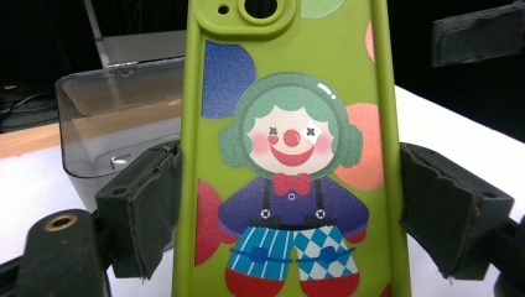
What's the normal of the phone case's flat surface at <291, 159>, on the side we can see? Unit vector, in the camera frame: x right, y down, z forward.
[0.02, -0.18, -0.98]
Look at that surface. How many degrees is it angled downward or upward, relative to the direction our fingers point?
28° upward
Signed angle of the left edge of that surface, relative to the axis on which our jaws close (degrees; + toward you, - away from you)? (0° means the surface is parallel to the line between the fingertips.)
1
